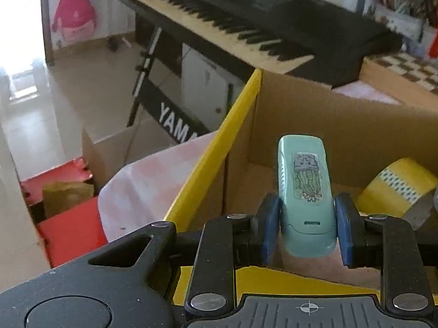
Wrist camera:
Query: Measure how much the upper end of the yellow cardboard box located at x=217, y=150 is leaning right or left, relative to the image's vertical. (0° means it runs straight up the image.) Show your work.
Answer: Ends: upper x=263, y=71; lower x=175, y=230
Result: Right by 29°
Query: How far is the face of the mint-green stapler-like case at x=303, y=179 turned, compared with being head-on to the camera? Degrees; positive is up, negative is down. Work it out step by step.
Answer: Normal (right, down, forward): x=-0.11, y=-0.73, z=-0.68
Result: 44
